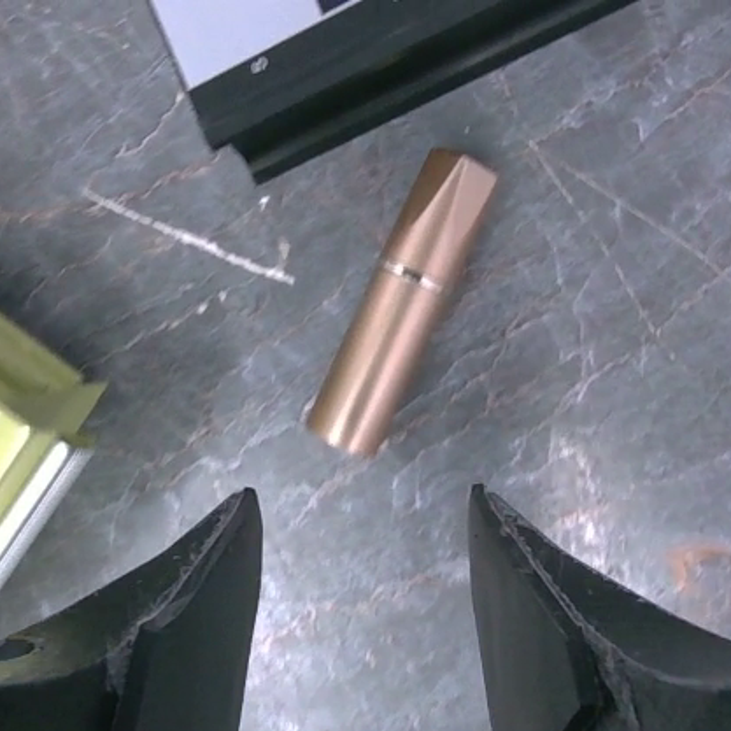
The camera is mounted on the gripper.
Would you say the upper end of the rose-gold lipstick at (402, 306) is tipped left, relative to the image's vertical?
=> No
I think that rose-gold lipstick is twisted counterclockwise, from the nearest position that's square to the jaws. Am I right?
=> No
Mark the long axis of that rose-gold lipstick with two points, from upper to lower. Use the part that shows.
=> (467, 156) and (341, 448)
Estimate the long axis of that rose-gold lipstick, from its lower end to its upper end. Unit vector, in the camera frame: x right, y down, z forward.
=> x=0.39, y=-0.91, z=-0.11
